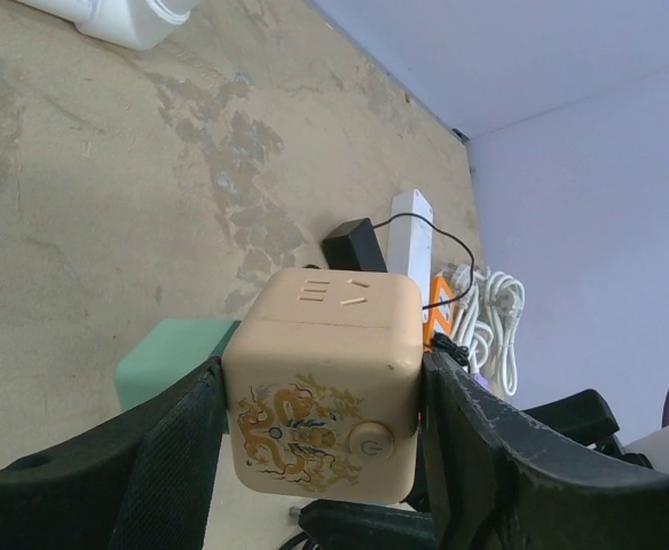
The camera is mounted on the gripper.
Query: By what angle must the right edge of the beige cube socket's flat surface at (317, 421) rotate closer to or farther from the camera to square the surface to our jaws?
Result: Turn it 5 degrees farther from the camera
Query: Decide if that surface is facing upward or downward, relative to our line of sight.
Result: Down
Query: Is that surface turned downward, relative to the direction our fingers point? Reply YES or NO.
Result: NO
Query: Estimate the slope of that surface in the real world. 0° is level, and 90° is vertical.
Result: 70 degrees
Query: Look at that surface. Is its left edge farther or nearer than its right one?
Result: Farther
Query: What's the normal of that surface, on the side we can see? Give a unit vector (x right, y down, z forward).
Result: x=-0.12, y=0.41, z=-0.91
